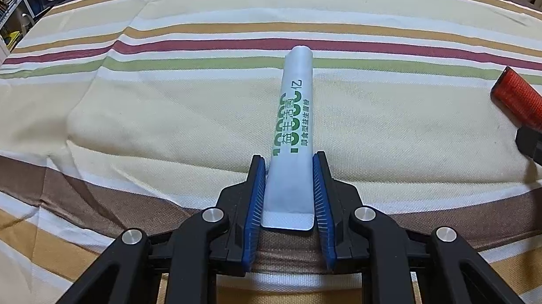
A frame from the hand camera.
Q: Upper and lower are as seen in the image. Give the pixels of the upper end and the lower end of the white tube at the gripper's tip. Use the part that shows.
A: [298, 45] and [285, 231]
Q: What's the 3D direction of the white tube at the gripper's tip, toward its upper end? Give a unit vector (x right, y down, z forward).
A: [0.10, -0.92, 0.39]
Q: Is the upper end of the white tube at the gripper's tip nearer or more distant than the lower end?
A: More distant.
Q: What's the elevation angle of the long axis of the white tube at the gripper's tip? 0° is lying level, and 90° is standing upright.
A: 5 degrees.
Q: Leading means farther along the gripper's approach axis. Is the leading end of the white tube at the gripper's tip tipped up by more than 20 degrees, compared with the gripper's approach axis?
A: Yes.
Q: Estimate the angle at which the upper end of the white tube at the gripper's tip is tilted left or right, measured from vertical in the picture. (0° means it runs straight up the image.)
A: Right by 4 degrees.
